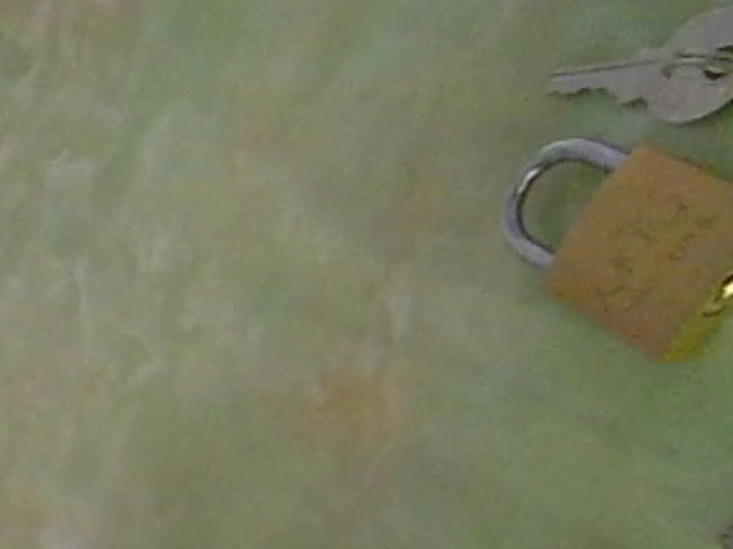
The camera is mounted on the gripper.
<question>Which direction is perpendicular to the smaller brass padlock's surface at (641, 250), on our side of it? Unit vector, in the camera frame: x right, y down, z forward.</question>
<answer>x=-0.62, y=-0.10, z=-0.78</answer>
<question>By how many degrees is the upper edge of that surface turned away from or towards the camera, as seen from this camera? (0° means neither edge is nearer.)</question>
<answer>Away by 8°</answer>
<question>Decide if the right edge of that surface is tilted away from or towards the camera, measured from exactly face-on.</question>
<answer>Towards</answer>
